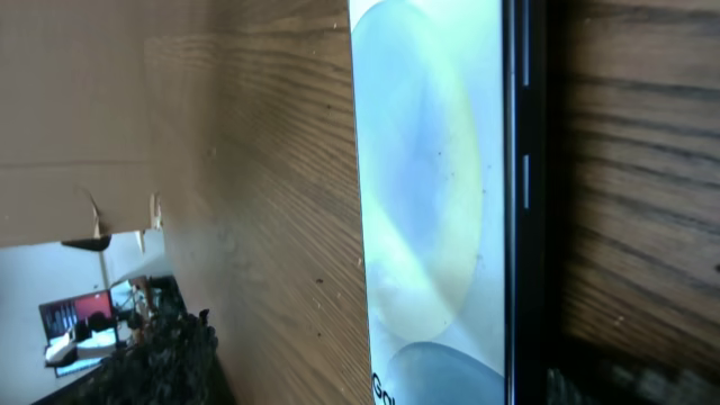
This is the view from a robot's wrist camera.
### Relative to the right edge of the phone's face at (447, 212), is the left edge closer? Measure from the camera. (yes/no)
no

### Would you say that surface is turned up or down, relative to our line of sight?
down

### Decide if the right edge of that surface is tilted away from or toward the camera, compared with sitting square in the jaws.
toward

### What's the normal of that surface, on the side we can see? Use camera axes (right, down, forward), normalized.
(-0.83, 0.13, -0.54)

